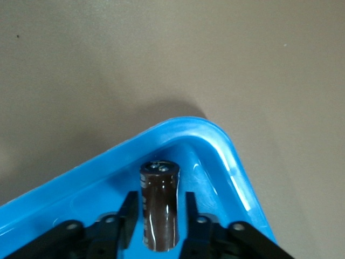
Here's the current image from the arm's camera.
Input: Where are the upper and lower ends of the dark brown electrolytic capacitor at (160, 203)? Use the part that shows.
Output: (159, 160) and (161, 251)
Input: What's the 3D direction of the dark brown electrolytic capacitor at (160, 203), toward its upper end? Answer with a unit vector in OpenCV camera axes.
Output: x=0.00, y=-0.99, z=-0.16
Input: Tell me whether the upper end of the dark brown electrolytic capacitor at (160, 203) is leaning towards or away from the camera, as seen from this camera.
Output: Towards.
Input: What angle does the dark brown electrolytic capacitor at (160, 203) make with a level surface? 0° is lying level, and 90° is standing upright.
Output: 2 degrees.
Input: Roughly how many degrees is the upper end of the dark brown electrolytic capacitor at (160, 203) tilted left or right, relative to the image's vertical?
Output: 1 degree left.
